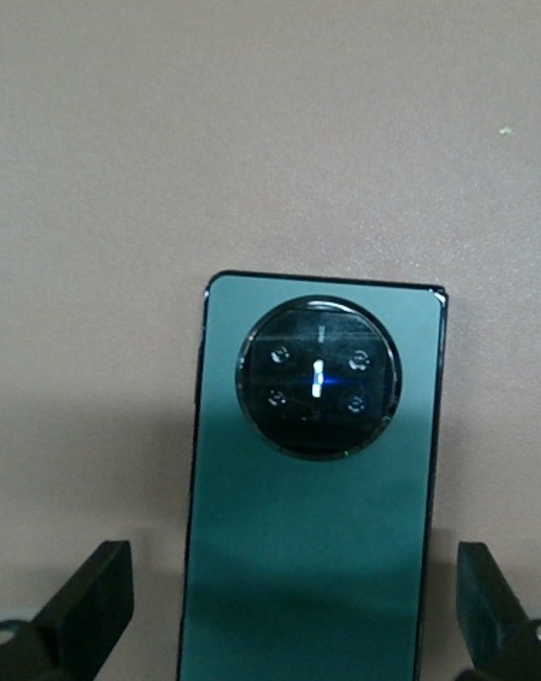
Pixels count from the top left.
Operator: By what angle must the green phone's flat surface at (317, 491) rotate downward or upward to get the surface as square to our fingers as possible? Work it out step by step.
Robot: Normal (right, down, forward): [-0.12, -0.01, -0.99]
Fingers: [0.11, -0.08, 0.99]
Result: Turn it 5° down.
